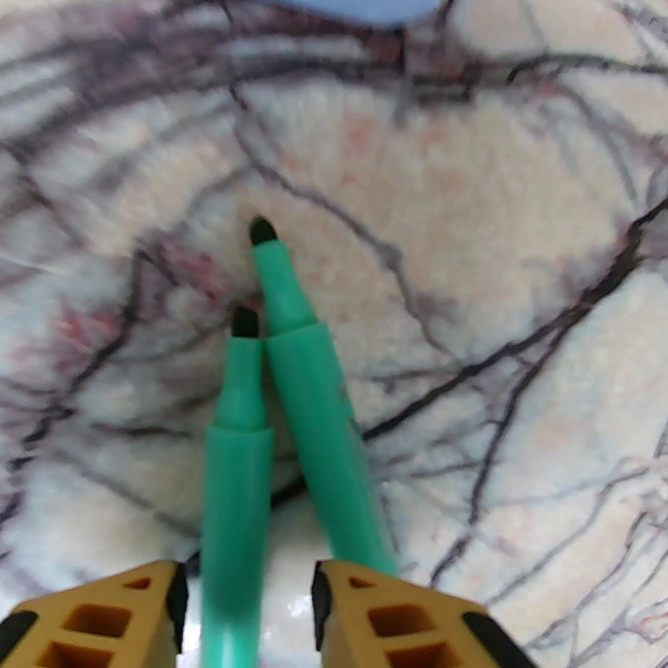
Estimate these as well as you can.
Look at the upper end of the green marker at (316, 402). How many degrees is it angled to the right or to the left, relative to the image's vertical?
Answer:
Left by 17 deg
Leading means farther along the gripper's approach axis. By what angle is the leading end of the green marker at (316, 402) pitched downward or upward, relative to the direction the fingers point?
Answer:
Up by 57 deg
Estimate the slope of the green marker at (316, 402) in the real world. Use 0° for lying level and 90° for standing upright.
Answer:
3 deg
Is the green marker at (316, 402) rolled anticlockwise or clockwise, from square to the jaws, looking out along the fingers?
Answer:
Anticlockwise
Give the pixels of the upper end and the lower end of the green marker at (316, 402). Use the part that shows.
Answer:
(257, 217) and (370, 583)
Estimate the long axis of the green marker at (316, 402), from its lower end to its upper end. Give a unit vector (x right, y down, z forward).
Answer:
x=-0.31, y=-0.95, z=-0.01
